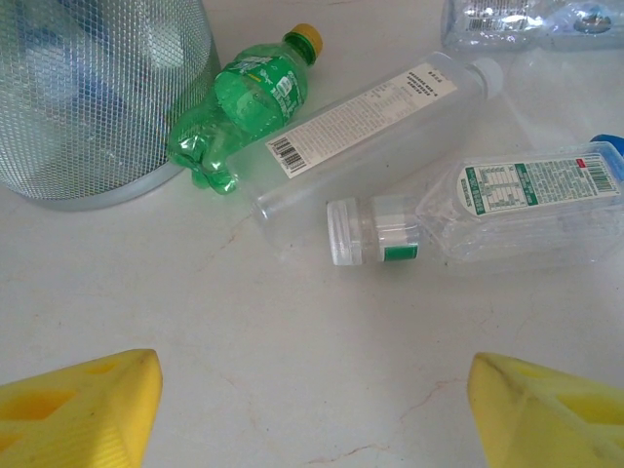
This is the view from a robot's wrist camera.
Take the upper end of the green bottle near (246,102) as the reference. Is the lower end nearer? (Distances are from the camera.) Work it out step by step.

Ends: lower (179,170); upper (317,31)
Axis, upper to lower (right, down, forward): [-0.55, 0.75, -0.36]
Result: Yes

